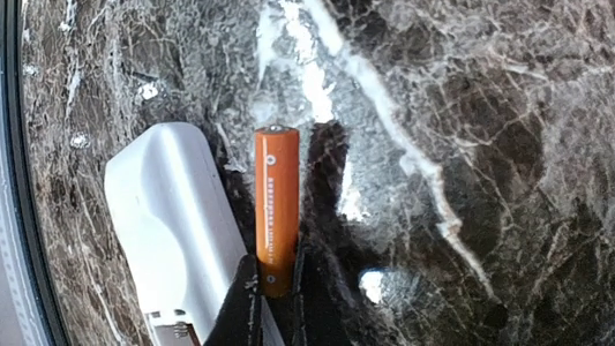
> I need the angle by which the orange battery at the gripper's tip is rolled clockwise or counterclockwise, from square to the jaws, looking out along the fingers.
1 degree clockwise
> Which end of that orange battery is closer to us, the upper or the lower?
the upper end
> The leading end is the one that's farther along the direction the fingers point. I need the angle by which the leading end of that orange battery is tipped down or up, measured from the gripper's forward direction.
64 degrees up
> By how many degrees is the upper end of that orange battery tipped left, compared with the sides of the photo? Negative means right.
-1
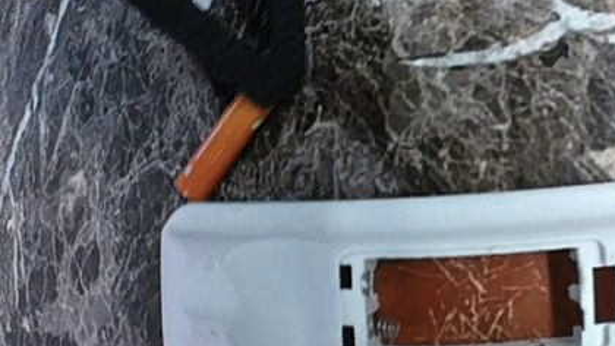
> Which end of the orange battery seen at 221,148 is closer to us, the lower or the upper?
the upper end
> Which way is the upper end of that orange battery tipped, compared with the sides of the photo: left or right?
right
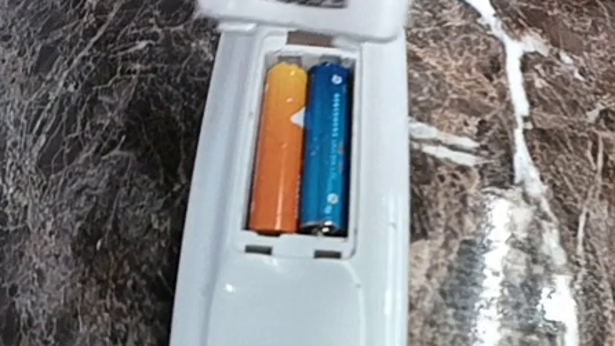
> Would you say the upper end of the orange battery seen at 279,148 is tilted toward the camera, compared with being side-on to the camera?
no
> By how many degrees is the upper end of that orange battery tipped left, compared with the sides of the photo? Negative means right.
-5
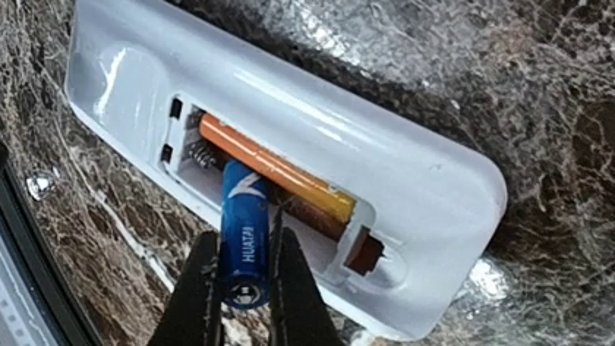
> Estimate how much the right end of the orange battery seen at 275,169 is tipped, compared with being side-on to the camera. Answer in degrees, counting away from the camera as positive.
-21
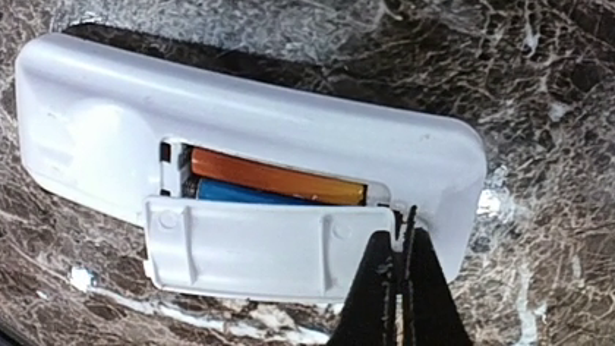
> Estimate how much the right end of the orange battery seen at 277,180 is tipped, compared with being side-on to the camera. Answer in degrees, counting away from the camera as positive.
-12
